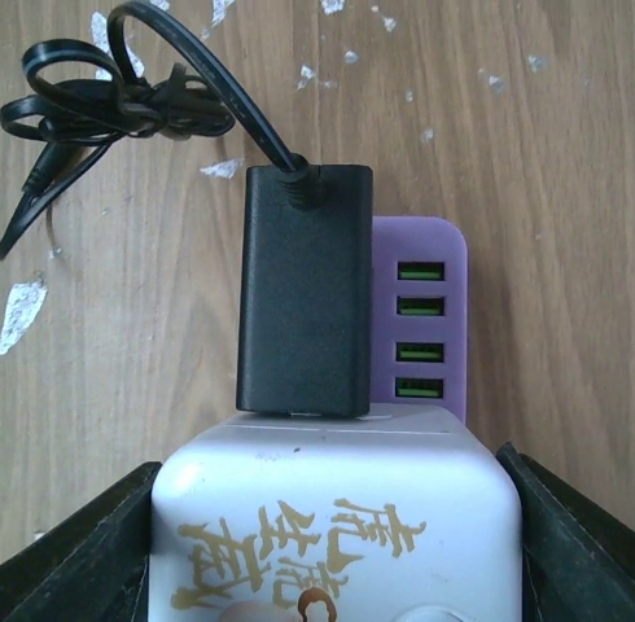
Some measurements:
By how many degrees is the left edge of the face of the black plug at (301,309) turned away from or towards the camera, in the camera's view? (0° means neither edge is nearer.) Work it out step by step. Normal (right, down, forward): x=-0.04, y=-0.15, z=-0.99
Result: Away by 4°.
